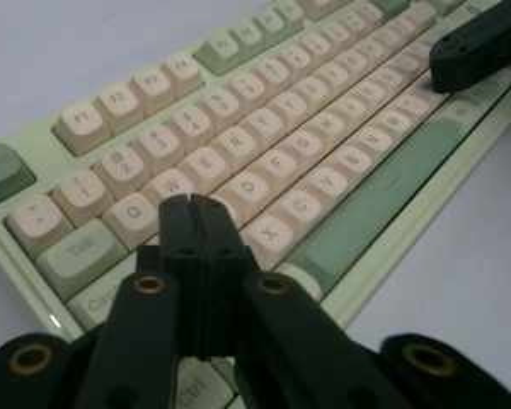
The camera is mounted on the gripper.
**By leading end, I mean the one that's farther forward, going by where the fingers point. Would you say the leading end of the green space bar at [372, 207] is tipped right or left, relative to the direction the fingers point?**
right

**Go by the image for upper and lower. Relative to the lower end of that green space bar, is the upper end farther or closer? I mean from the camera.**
farther

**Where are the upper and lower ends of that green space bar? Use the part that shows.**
[453, 122] and [303, 279]

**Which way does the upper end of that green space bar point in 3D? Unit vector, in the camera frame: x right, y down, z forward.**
x=0.61, y=-0.53, z=0.59

